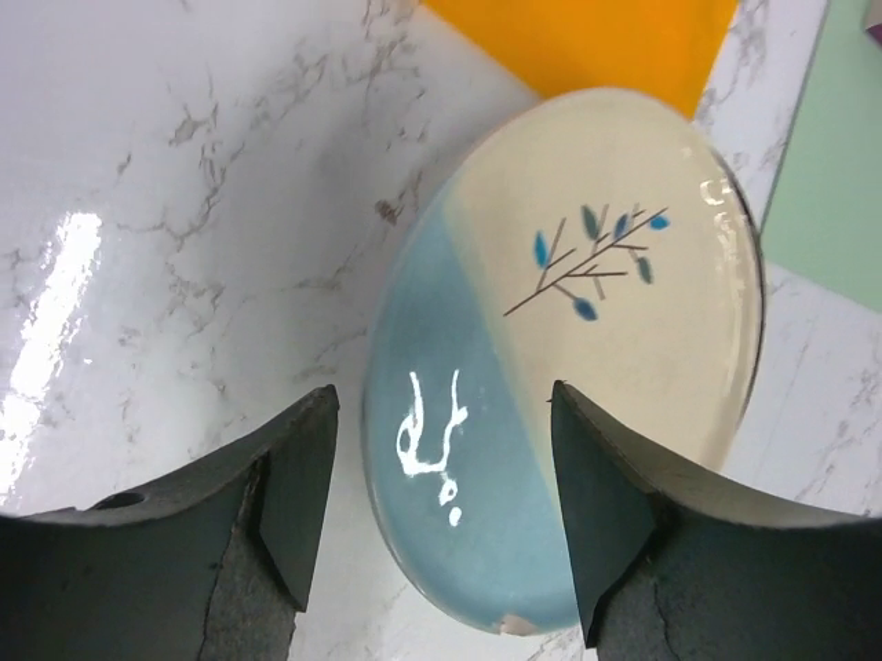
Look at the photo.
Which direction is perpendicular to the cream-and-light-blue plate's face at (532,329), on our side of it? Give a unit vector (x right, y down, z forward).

(0.53, 0.15, -0.84)

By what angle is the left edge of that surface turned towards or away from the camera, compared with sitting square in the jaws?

33 degrees towards

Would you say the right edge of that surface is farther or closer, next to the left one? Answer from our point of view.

farther

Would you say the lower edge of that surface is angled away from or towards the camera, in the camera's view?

away

